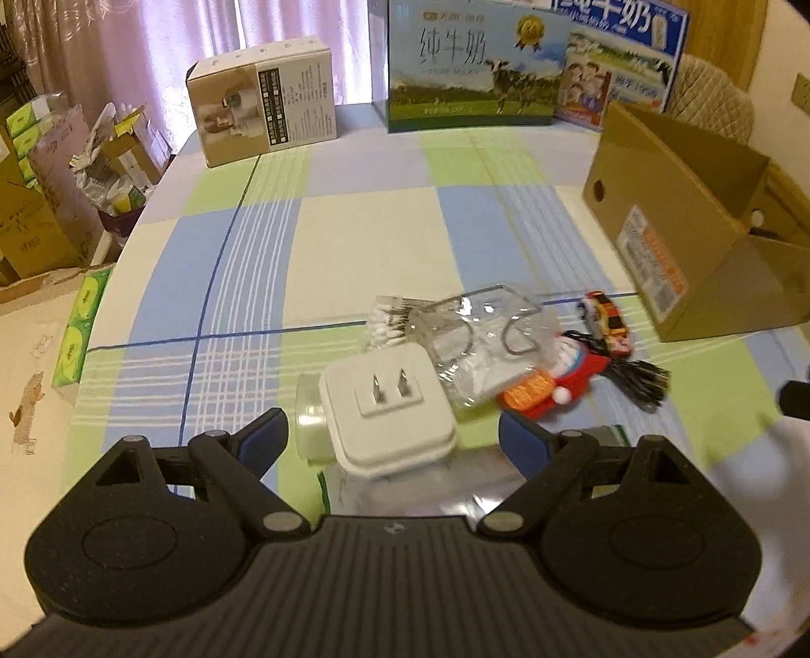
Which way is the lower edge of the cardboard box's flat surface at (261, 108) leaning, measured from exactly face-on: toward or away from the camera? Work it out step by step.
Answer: Normal (right, down, forward): (0.34, 0.77, -0.54)
Result: away
